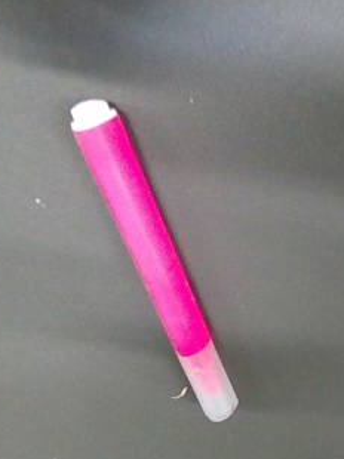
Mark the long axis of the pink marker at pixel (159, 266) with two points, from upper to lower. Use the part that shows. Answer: (88, 100) and (225, 418)
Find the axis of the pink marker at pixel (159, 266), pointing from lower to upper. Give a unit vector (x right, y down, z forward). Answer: x=-0.34, y=-0.88, z=-0.34
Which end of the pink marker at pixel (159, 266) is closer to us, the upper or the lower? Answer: Upper.
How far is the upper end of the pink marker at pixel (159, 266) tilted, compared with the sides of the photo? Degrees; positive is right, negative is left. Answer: -23
